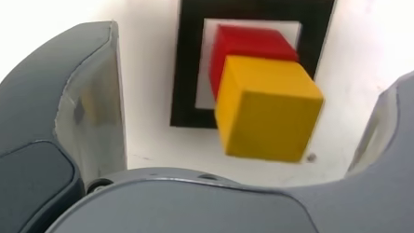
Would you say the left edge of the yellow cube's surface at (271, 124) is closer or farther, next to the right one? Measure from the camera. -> Closer
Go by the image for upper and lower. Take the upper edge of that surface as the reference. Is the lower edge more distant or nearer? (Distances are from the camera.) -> More distant
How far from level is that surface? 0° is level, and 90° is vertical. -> 2 deg
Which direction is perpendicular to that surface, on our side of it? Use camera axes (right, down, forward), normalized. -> [0.08, 0.56, -0.82]
